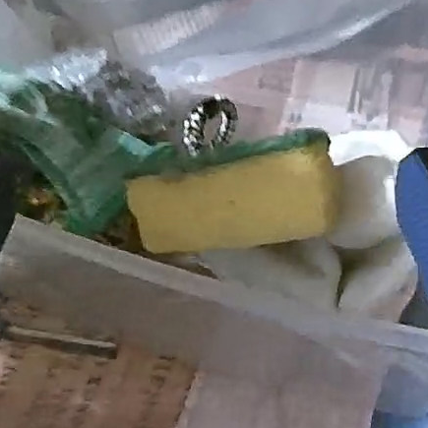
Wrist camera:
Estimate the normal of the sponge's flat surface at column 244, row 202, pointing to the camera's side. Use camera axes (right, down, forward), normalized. x=-0.39, y=0.28, z=-0.87
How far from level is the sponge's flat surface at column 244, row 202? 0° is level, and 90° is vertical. 56 degrees
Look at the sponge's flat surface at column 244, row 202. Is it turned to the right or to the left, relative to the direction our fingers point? to the left
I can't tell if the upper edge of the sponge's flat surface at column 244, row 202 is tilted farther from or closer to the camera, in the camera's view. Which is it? closer to the camera
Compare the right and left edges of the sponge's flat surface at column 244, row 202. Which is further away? the left edge
